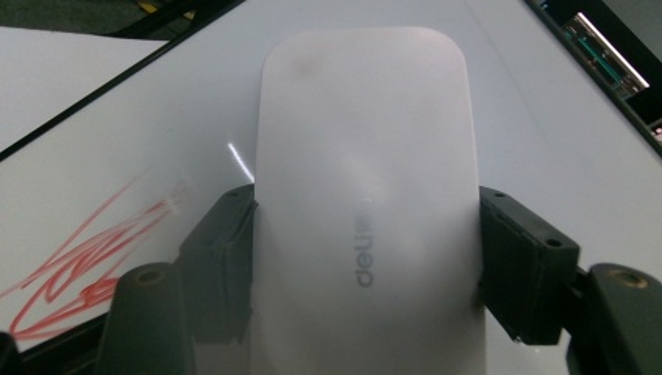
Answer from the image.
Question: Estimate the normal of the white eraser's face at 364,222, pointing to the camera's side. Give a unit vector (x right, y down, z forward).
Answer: (-0.06, -0.20, -0.98)

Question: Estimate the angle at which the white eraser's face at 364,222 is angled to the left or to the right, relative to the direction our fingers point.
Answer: Left by 5°

